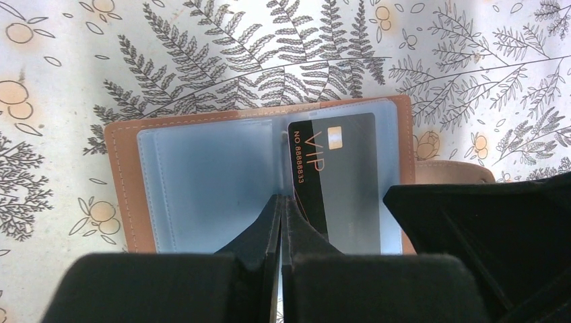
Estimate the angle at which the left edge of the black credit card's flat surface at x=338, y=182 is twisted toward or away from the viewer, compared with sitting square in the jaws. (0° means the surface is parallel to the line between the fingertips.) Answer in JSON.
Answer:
{"direction": "toward", "degrees": 23}
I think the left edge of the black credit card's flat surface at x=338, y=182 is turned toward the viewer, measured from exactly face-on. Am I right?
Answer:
yes
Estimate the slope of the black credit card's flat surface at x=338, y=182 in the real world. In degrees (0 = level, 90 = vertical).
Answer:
6°
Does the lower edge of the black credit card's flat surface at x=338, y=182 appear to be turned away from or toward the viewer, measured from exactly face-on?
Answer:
away
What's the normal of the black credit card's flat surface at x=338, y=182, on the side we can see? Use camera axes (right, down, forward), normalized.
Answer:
x=0.38, y=0.11, z=-0.92
